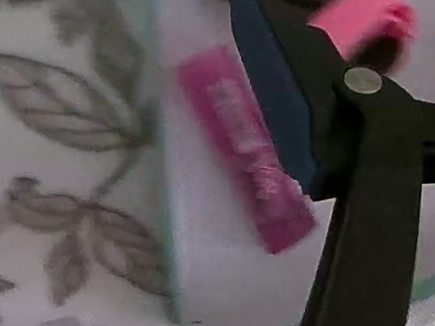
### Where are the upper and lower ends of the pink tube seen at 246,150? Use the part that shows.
198,53 and 292,245

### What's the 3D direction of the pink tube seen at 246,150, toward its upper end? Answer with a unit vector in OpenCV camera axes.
[-0.42, -0.89, -0.19]

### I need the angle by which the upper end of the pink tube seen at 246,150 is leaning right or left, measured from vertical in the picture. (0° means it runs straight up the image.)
left by 26 deg

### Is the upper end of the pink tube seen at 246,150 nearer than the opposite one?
yes

